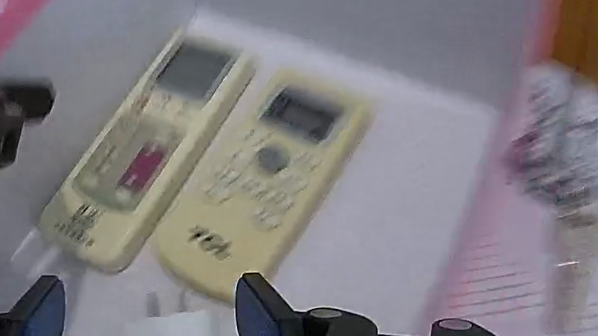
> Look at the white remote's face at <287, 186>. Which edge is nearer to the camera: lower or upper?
Lower
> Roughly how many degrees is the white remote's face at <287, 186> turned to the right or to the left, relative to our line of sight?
5° left
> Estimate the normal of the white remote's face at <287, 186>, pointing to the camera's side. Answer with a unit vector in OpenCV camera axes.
[-0.05, -0.52, -0.85]
